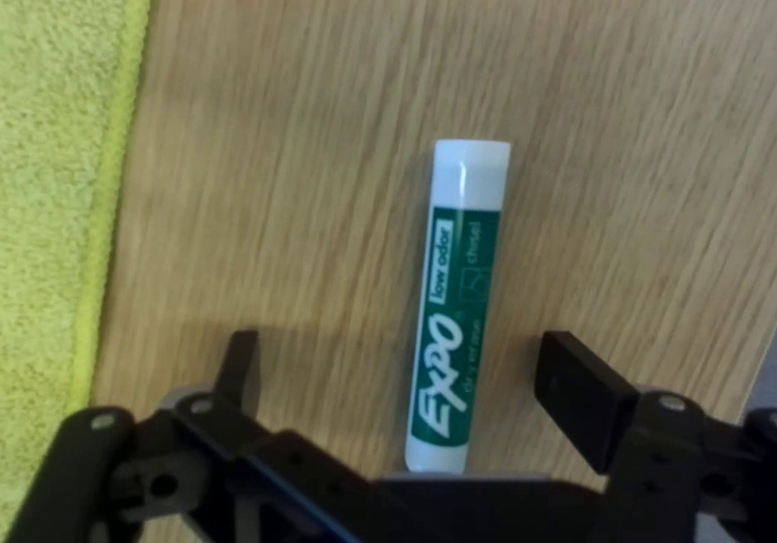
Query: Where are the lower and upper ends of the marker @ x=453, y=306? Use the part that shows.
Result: x=436, y=476 and x=470, y=139
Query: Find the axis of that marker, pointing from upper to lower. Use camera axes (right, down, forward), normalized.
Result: x=-0.08, y=0.99, z=0.16
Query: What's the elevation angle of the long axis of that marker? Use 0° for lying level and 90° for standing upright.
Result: 1 degree
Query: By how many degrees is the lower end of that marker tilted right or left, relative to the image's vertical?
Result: 6 degrees left
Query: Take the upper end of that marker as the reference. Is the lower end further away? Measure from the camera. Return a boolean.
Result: True
